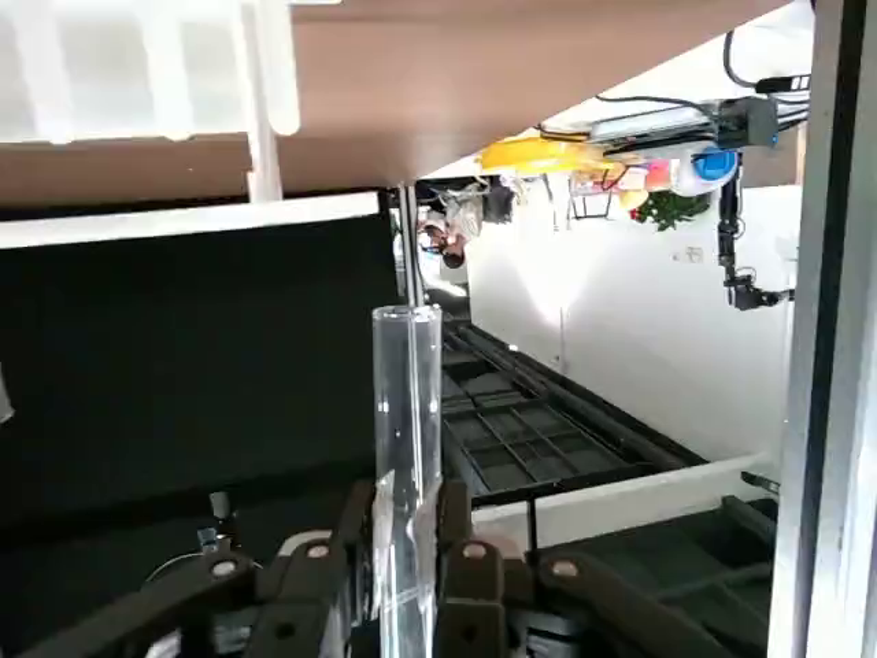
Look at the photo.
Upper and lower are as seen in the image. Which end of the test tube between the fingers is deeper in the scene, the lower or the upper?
lower

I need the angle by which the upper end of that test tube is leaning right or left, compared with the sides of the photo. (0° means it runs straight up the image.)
1° right

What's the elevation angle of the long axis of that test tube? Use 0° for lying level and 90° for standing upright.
80°

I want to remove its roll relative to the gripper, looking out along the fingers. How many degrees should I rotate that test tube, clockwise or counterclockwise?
turn it 2° counterclockwise

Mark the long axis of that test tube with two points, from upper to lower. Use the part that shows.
(411,307) and (405,657)

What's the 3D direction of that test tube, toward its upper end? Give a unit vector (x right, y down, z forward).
(0.02, -1.00, -0.07)

